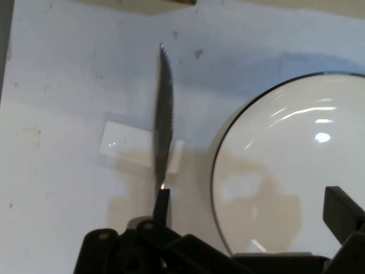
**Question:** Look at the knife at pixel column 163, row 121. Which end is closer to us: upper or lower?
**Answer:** The lower end

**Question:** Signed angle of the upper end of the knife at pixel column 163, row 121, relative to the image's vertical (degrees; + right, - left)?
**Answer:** 3

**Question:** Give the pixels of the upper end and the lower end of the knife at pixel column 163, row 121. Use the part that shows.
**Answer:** column 167, row 44 and column 159, row 196

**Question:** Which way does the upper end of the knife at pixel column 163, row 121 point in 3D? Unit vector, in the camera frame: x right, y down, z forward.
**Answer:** (0.04, -0.98, 0.19)

